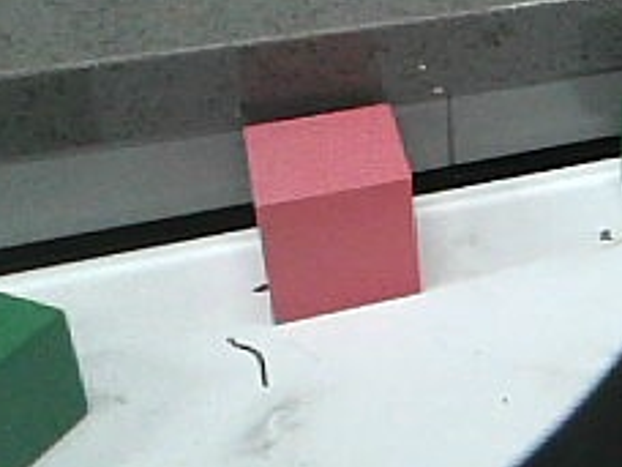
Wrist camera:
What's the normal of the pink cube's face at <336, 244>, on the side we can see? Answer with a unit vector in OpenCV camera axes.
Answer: (0.11, 0.60, -0.79)
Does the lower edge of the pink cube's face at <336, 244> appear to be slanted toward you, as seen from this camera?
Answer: No.
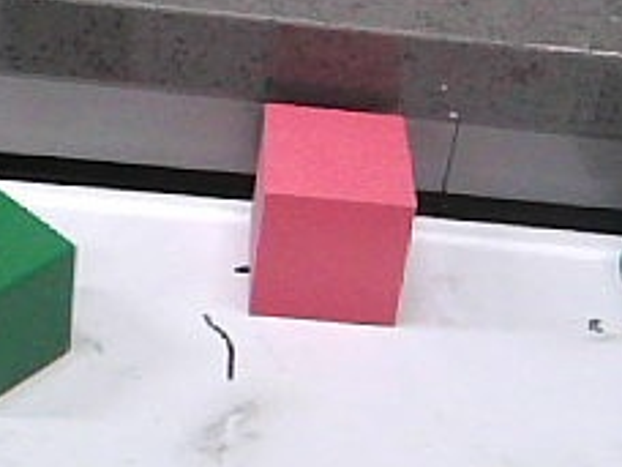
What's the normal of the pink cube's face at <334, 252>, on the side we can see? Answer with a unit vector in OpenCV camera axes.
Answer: (0.00, 0.65, -0.76)
